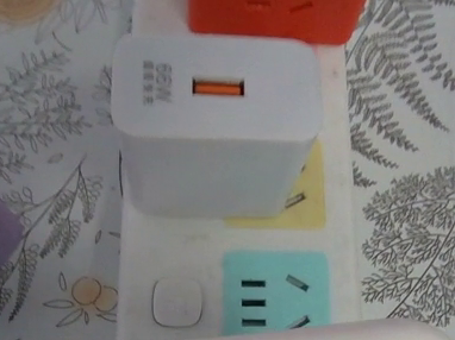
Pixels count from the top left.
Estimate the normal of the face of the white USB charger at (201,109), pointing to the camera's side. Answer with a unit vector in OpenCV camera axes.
x=0.09, y=-0.43, z=-0.90

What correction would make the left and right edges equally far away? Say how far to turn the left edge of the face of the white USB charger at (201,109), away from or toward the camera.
Turn it 3 degrees away from the camera.

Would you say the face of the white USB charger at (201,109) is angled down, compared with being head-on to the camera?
No.

